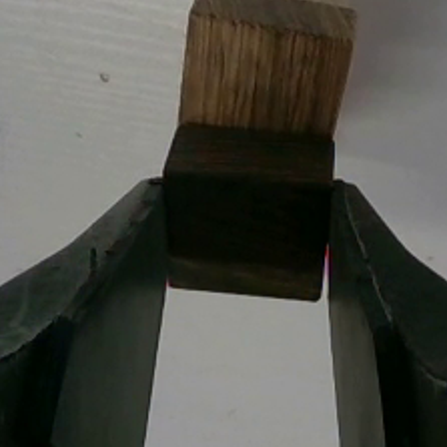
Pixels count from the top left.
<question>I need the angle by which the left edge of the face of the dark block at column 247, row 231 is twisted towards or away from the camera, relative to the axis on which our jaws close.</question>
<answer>away by 1°</answer>
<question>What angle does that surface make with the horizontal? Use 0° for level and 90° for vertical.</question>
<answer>6°</answer>
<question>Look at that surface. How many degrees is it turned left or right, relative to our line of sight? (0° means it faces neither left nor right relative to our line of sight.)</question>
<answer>left by 5°</answer>
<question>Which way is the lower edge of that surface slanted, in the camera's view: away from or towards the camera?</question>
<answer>away</answer>
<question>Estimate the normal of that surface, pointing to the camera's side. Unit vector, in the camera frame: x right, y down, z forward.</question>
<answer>x=-0.09, y=0.60, z=-0.79</answer>
